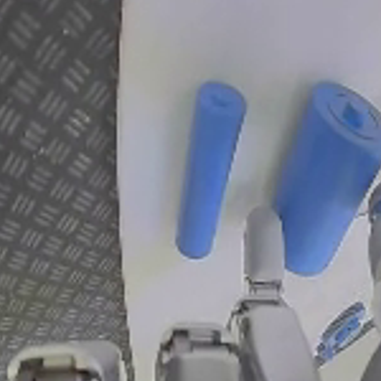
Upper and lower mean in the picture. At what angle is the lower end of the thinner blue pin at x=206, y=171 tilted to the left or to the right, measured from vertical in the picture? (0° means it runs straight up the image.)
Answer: Left by 11°.
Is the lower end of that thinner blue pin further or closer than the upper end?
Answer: Further.
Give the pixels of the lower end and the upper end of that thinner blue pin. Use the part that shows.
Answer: x=191, y=258 and x=225, y=85
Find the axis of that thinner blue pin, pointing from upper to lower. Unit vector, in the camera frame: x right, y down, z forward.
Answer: (-0.14, 0.76, 0.64)
